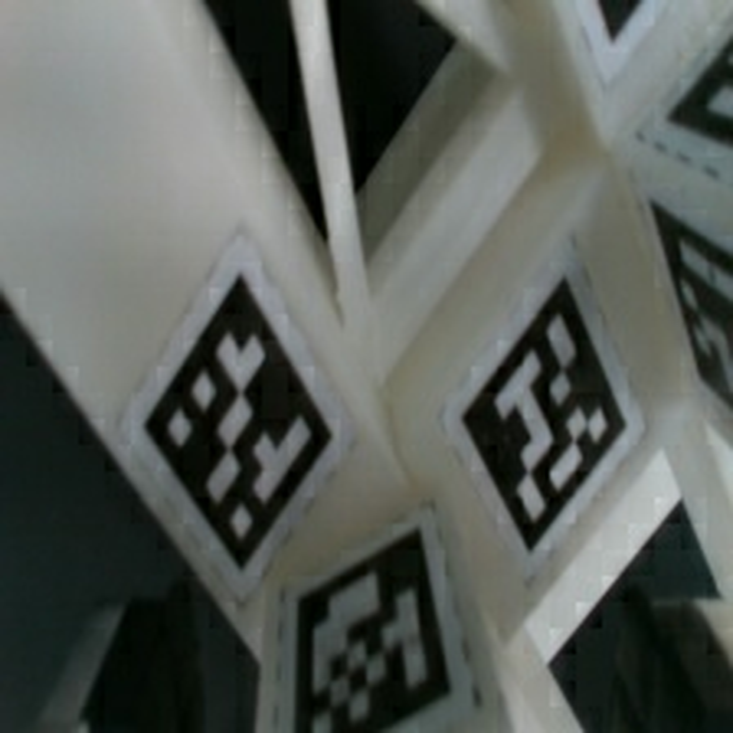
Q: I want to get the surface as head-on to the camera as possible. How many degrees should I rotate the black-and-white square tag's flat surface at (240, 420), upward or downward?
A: Turn it up by 23°
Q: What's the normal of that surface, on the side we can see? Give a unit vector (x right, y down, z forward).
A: x=0.09, y=0.34, z=-0.94
